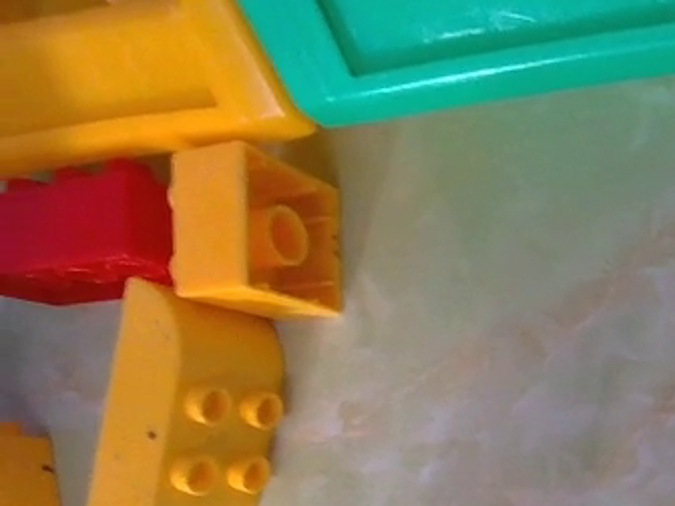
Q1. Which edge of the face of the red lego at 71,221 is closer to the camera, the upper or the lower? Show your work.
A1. Normal (right, down, forward): [-0.61, -0.22, -0.76]
Result: lower

